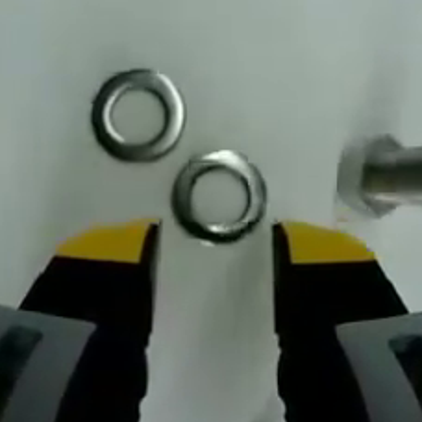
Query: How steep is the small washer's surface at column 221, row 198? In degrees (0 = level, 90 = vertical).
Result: 0°.
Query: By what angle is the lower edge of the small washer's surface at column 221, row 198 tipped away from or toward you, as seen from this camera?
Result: Away by 5°.
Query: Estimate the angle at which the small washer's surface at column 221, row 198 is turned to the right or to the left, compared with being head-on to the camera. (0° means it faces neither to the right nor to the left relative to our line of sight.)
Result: Right by 5°.
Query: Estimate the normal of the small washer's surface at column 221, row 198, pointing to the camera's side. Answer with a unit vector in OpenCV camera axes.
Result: [0.06, 0.11, -0.99]
